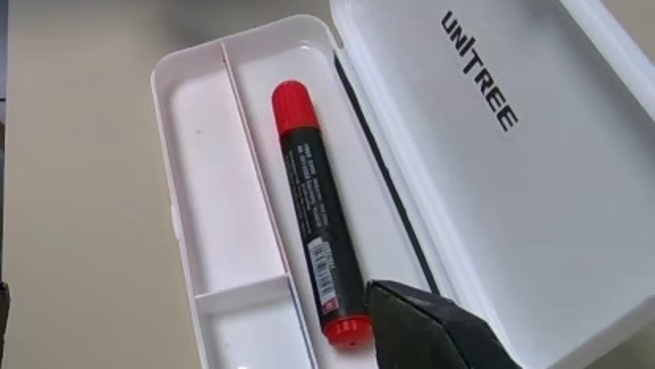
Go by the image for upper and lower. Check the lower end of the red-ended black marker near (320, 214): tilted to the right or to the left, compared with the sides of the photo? right
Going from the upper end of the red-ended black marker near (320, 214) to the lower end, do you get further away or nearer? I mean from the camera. nearer
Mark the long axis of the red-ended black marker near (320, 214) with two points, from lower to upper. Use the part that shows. (352, 347) and (287, 81)
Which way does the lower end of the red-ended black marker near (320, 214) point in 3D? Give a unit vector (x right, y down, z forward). x=0.21, y=0.78, z=-0.58
